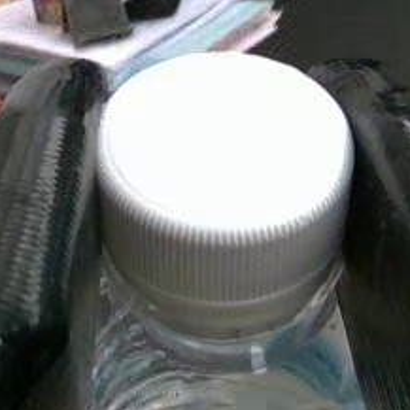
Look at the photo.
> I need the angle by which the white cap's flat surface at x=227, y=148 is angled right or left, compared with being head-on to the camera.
left by 1°
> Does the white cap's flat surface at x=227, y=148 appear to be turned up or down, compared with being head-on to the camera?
up
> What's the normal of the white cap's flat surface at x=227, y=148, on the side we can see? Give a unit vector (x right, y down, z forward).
x=-0.02, y=-0.66, z=-0.75
